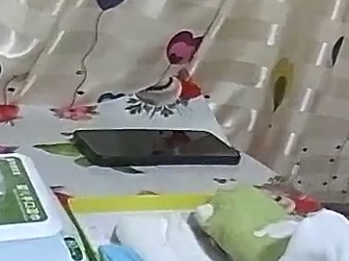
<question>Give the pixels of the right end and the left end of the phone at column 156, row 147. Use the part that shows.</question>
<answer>column 240, row 150 and column 72, row 147</answer>
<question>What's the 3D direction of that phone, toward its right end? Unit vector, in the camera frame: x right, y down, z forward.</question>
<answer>[0.90, 0.03, 0.43]</answer>
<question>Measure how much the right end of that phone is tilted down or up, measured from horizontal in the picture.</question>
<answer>1° down</answer>
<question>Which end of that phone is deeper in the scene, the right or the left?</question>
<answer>right</answer>
